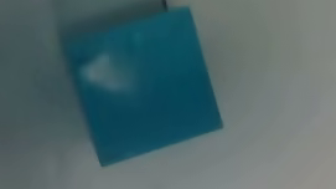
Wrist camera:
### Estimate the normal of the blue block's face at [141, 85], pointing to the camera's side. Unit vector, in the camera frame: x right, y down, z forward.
(0.16, 0.12, -0.98)

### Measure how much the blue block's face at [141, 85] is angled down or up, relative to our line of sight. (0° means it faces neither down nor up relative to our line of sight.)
Down by 6 degrees.

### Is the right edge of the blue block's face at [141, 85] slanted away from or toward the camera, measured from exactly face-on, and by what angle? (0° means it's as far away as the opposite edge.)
Away by 7 degrees.

